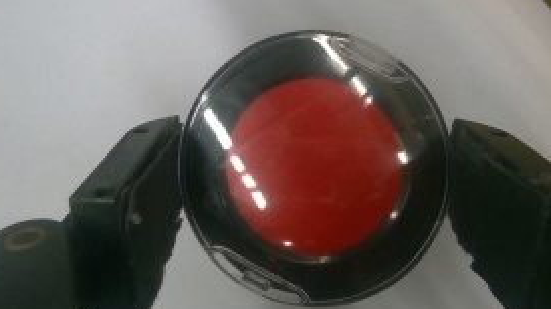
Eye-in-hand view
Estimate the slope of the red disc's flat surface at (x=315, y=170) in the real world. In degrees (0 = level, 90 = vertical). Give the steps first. Normal (right, down, forward): [0.02, -0.06, -1.00]
Up: [0.06, -0.19, -0.98]
Result: 8 deg
